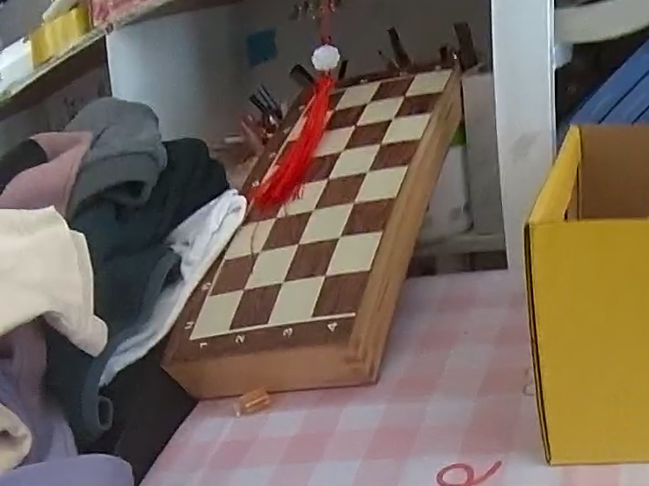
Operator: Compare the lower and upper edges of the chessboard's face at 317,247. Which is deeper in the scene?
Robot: upper
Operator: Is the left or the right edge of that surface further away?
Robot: left
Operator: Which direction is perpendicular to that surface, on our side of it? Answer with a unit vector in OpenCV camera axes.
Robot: [-0.40, -0.68, -0.62]
